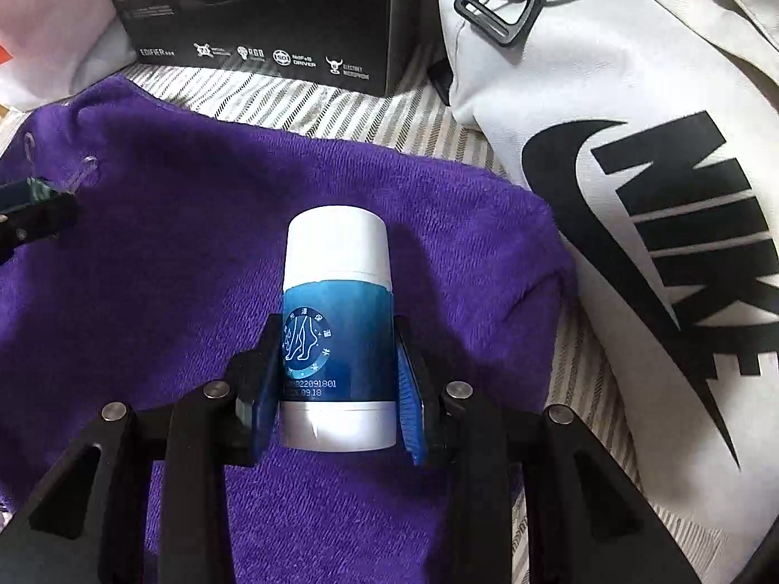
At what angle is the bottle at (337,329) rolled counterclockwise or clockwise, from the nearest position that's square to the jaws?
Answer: CW by 1°.
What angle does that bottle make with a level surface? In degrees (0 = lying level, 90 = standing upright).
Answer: 4°.
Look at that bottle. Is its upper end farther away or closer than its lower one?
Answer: Farther away.
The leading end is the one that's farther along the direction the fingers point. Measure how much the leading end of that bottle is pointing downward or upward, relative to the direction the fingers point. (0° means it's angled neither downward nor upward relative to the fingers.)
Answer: Up by 46°.
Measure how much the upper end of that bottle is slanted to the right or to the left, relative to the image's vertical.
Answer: Right by 1°.
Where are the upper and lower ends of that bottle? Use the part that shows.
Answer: (339,205) and (334,451)
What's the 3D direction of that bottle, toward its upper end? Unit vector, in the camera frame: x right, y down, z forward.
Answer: (-0.04, -0.94, 0.34)
